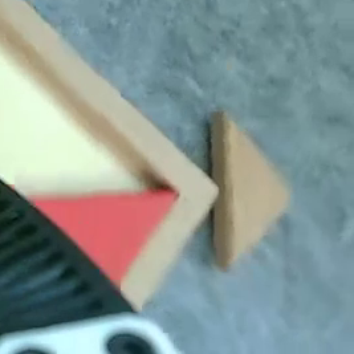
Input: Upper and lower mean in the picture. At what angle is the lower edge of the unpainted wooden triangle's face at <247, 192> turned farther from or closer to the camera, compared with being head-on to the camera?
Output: 2° closer
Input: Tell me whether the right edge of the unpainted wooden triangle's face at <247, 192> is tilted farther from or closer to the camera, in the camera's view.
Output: Farther
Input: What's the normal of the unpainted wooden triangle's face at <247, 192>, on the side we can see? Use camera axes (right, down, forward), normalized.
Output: x=0.56, y=-0.04, z=-0.83
